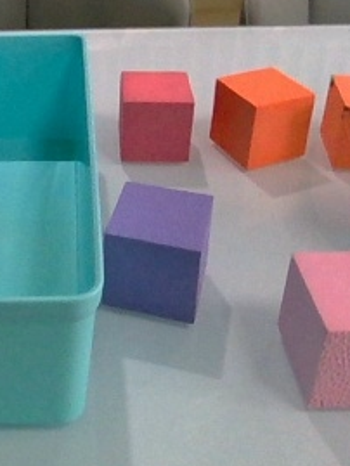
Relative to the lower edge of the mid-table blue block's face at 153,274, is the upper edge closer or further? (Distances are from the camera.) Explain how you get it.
Normal (right, down, forward): [-0.17, 0.64, -0.75]
Result: Closer

